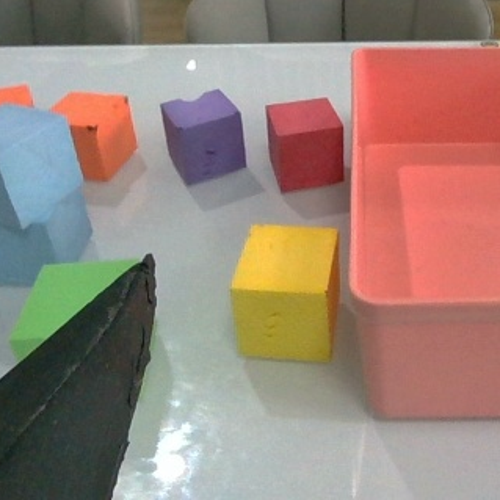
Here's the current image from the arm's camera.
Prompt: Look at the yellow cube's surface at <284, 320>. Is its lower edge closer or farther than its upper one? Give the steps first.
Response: Normal (right, down, forward): (-0.23, 0.67, -0.71)
Result: Farther.

